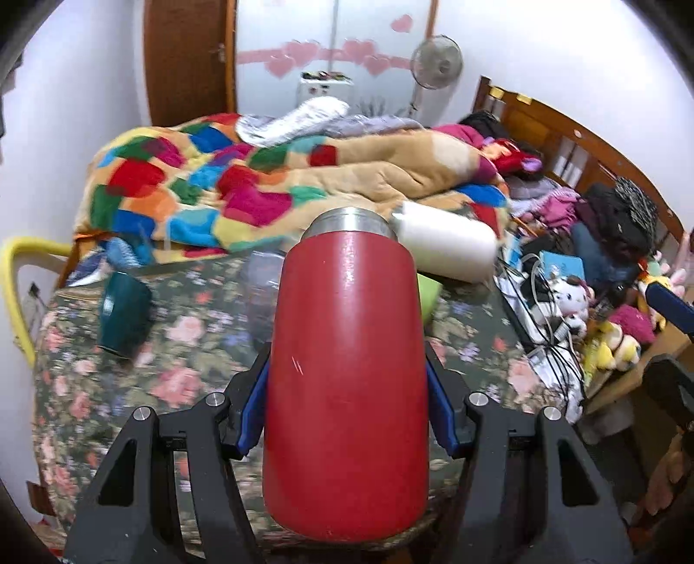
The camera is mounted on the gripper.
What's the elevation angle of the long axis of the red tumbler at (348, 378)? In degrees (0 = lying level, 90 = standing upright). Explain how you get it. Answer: Ends: lower (342, 542); upper (353, 208)
Axis, upper to lower (right, down, forward): [-0.03, 0.90, -0.44]
Up: [0.09, -0.61, -0.79]
Result: 12 degrees
